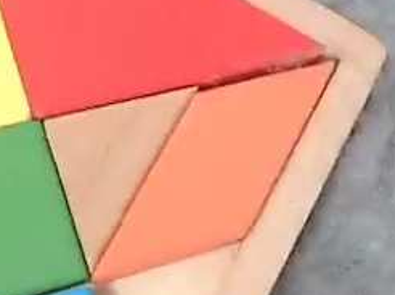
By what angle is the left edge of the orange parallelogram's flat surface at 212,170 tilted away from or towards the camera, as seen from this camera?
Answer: 7 degrees towards the camera
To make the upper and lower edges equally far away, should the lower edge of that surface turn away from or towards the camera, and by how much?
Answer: turn it 15 degrees away from the camera
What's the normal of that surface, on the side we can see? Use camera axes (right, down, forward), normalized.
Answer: [0.10, -0.29, -0.95]
